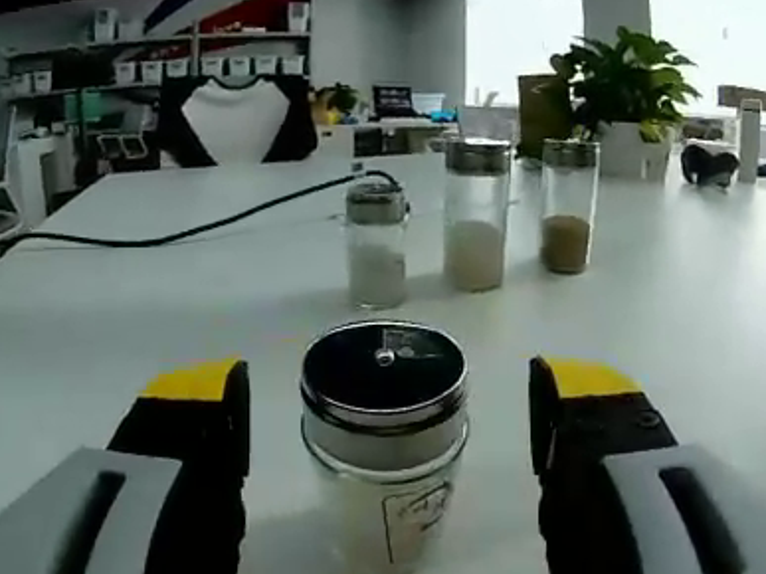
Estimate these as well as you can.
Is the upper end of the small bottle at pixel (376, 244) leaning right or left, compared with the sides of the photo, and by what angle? 2° left.
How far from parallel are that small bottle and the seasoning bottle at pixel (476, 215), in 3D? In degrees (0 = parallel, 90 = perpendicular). 1°.
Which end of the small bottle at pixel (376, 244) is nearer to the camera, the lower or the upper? Upper.
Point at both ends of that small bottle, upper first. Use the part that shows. (374, 180) and (378, 308)
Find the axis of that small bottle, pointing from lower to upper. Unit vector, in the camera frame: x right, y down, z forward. x=-0.02, y=-0.90, z=-0.43
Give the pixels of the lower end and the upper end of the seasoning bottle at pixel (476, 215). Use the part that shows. (471, 290) and (479, 139)
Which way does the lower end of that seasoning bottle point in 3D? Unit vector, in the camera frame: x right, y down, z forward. x=0.01, y=0.90, z=0.44
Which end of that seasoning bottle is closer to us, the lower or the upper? Upper.
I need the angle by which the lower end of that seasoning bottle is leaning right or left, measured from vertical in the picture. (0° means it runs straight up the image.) 3° left.
